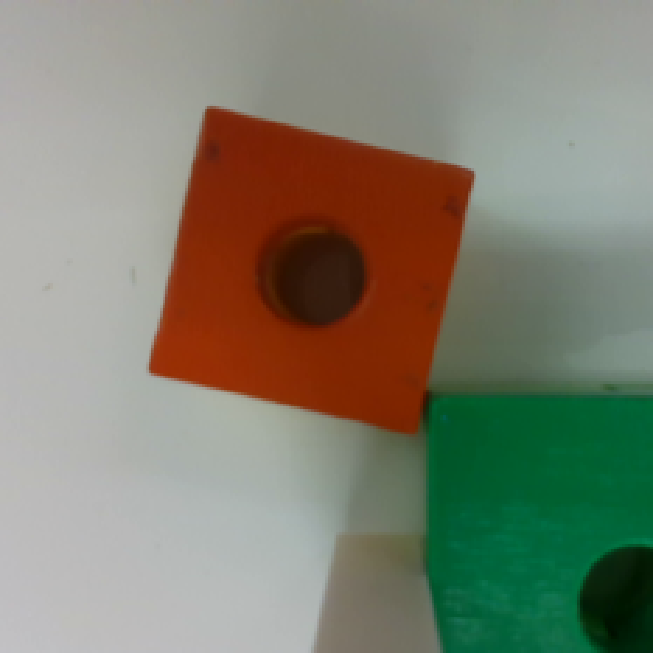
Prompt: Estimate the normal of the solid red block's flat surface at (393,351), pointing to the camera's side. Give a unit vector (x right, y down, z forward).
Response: [-0.08, -0.04, -1.00]

